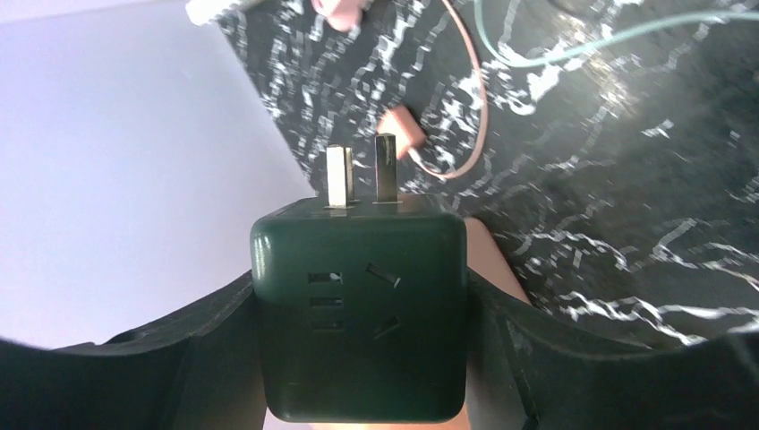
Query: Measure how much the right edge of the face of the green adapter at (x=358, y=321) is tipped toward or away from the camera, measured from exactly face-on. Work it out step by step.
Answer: Normal (right, down, forward): (-0.04, 0.10, -0.99)
Result: 6° toward
